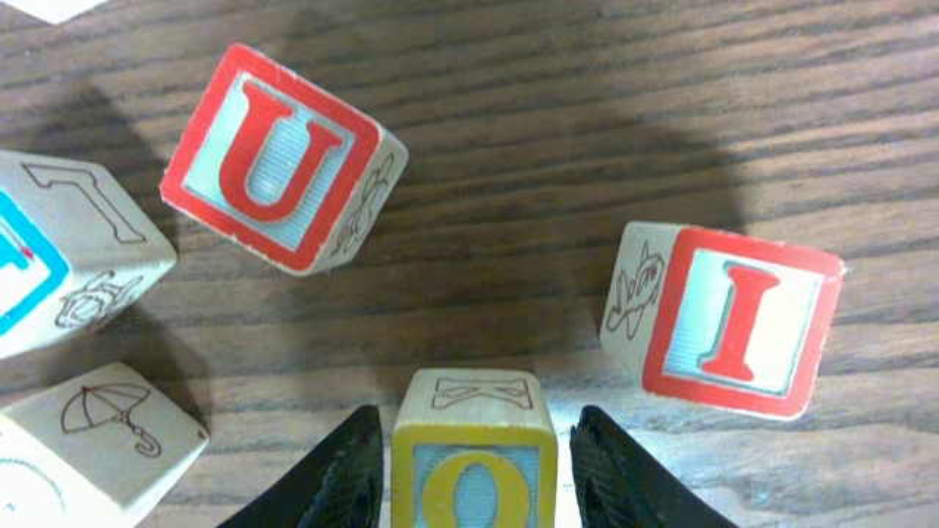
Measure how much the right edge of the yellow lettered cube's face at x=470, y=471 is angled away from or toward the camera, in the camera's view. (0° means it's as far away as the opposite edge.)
1 deg toward.
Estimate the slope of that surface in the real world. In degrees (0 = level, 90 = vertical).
0 deg.
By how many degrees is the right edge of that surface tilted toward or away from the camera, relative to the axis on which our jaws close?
1 deg toward.
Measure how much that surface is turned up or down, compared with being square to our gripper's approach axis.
21 deg up.
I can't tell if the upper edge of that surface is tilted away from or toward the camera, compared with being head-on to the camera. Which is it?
Toward.
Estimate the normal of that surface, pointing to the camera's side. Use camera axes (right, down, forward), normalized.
[-0.02, 0.09, -1.00]
